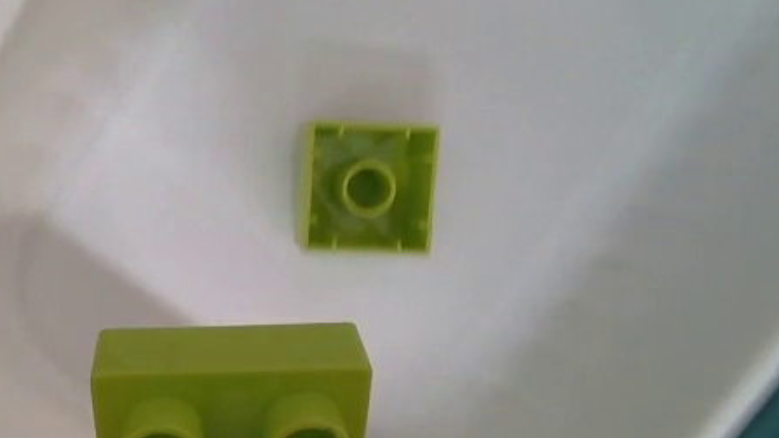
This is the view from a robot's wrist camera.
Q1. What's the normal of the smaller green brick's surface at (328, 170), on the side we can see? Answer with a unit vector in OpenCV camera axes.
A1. x=0.19, y=0.09, z=-0.98

